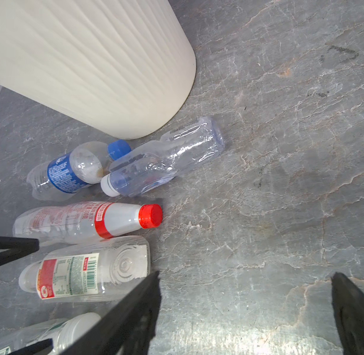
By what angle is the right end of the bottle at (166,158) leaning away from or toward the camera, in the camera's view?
29° toward
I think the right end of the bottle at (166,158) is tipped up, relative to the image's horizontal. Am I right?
yes
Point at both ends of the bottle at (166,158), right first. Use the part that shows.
(220,132) and (102,189)
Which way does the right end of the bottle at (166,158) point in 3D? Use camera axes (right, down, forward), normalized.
x=0.83, y=-0.37, z=-0.42
